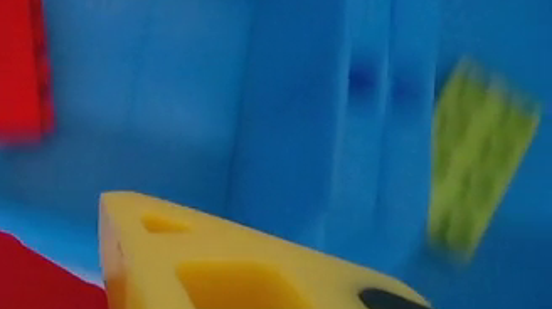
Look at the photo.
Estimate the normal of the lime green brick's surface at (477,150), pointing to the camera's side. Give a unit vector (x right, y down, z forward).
[0.32, -0.08, -0.95]

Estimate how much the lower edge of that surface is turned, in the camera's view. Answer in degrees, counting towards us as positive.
8

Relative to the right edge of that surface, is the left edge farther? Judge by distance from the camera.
no

